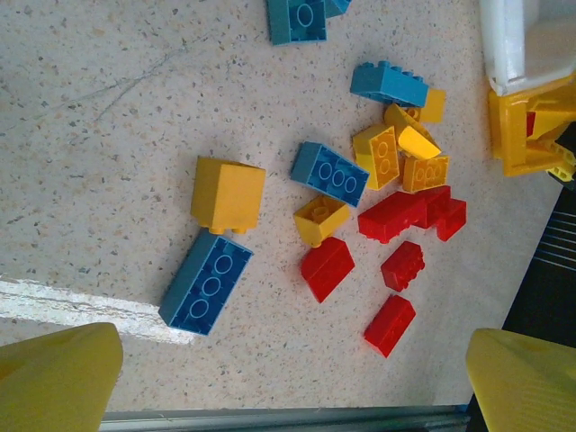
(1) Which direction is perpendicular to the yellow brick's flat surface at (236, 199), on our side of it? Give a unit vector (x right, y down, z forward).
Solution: (0.61, 0.24, -0.76)
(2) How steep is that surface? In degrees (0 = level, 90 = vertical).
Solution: 1 degree
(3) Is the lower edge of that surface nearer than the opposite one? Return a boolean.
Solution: false
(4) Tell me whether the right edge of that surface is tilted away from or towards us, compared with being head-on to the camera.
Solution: away from us
